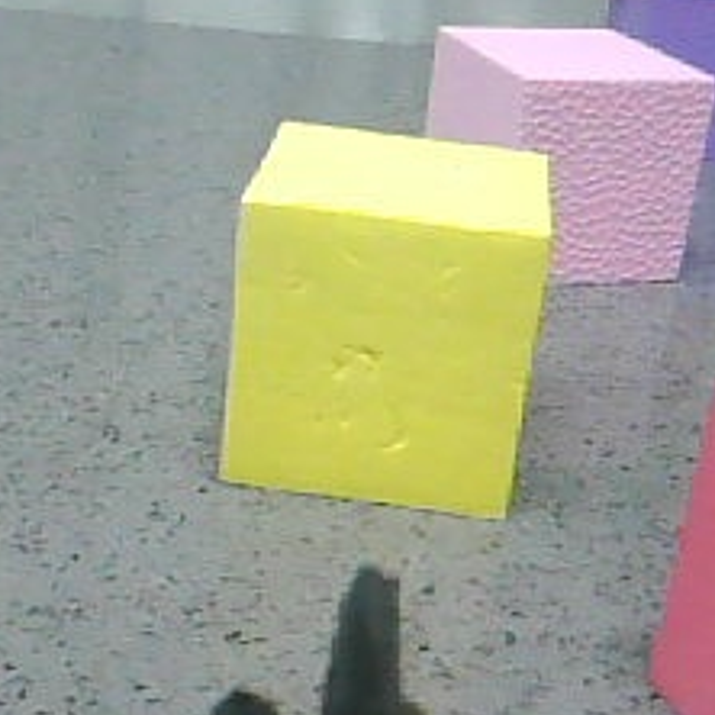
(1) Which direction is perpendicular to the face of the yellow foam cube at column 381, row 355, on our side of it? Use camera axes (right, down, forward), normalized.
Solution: (-0.09, 0.38, -0.92)
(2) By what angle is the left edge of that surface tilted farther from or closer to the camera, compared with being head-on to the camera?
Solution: 5° farther from the camera.
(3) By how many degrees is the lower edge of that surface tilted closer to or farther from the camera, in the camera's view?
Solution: 22° farther from the camera.
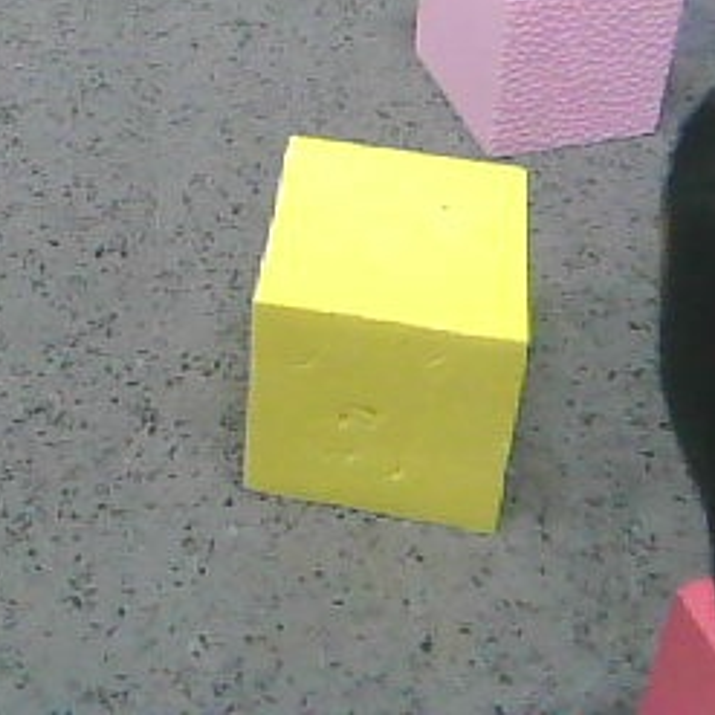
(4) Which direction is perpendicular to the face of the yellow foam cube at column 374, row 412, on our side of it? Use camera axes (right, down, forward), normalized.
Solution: (-0.11, 0.71, -0.70)
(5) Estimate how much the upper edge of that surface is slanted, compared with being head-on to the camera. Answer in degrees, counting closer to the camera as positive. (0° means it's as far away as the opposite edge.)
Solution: 47
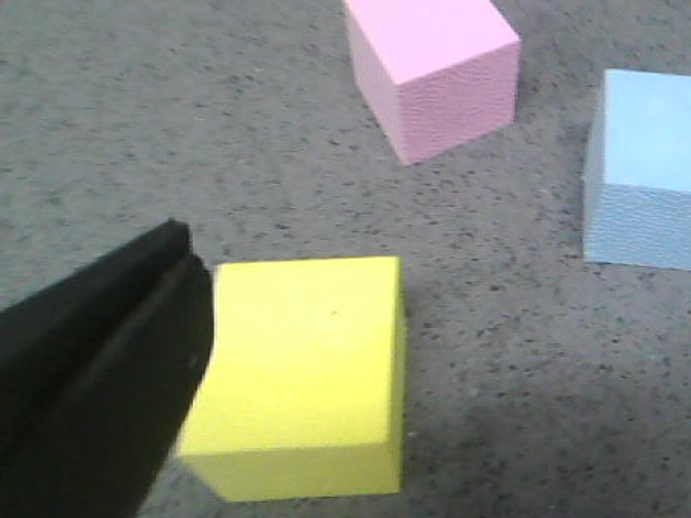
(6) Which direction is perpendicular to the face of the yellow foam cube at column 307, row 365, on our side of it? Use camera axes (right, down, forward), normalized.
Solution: (-0.14, -0.48, -0.87)
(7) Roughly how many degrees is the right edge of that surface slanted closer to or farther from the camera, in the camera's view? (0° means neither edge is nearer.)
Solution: 11° closer to the camera.
